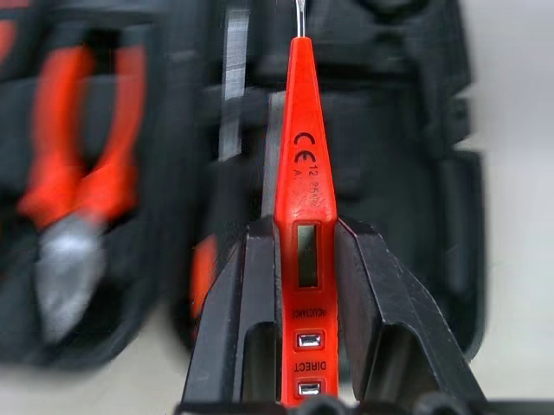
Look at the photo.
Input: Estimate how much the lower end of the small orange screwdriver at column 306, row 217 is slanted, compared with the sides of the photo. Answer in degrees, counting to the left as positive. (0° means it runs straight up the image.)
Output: -2
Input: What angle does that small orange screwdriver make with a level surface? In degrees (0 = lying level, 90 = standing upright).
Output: 7°
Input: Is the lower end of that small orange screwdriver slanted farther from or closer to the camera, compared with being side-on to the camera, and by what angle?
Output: Closer to the camera by 3°
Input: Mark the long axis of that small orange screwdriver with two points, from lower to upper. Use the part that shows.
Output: column 310, row 404 and column 300, row 35
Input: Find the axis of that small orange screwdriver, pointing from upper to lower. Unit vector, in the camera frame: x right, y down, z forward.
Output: [0.02, 1.00, -0.08]
